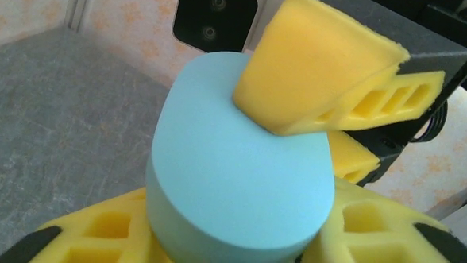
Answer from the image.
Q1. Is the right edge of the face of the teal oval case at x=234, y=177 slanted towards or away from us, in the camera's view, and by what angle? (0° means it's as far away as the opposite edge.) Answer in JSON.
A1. {"direction": "away", "degrees": 17}

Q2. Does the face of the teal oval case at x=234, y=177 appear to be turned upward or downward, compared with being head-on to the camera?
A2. up

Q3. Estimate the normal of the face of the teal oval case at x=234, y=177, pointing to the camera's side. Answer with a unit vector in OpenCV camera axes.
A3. (0.25, -0.60, -0.76)

